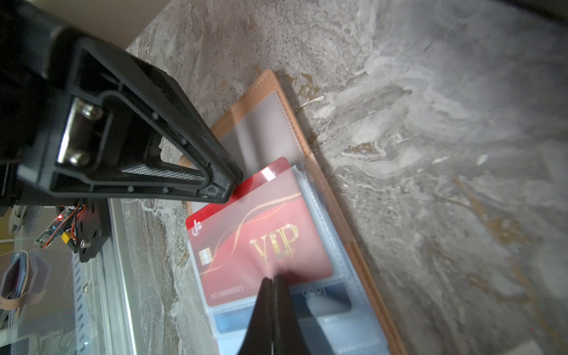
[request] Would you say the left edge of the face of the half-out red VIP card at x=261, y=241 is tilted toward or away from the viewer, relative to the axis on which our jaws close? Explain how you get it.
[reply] Normal (right, down, forward): x=-0.46, y=-0.04, z=-0.89
Line between the fingertips: x=1.00, y=0.00, z=0.08
Result: away
